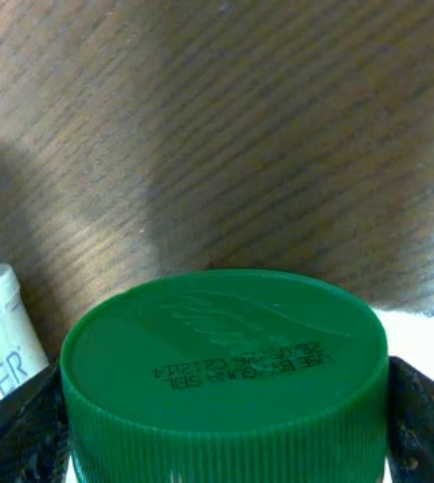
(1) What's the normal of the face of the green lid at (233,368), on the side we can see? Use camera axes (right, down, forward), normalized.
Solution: [-0.04, -0.92, -0.38]
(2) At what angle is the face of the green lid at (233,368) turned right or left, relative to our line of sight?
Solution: left by 2 deg
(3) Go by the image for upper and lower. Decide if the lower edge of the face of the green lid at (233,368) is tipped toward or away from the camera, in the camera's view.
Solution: toward
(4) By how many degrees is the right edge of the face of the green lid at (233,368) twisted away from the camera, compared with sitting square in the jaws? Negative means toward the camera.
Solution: -3
